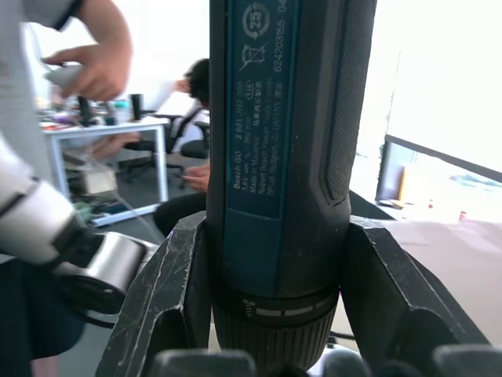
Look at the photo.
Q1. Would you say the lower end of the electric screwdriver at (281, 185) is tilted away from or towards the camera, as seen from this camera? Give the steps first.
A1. Ends: lower (268, 369); upper (293, 0)
Axis, upper to lower (right, down, forward): [-0.03, 0.94, 0.35]
Result: away

